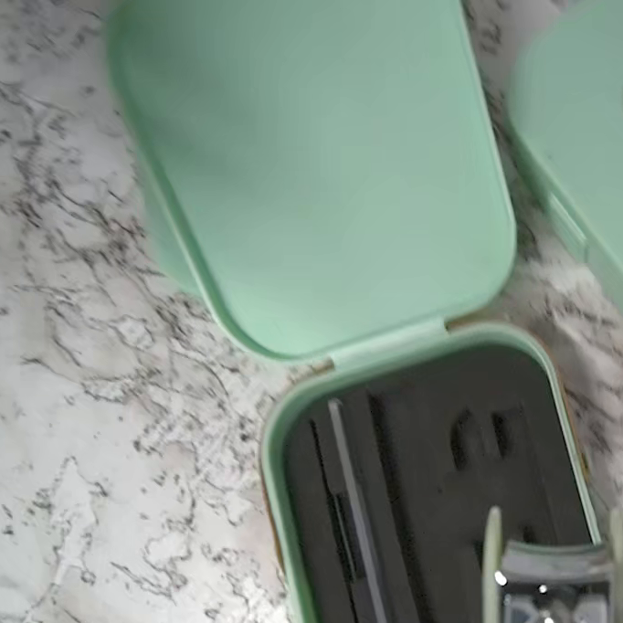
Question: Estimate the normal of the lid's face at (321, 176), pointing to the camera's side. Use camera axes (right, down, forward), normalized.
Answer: [-0.42, -0.27, -0.86]

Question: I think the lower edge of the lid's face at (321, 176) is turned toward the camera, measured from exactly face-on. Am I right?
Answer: Yes.

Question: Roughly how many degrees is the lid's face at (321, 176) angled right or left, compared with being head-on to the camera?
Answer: 25 deg left.

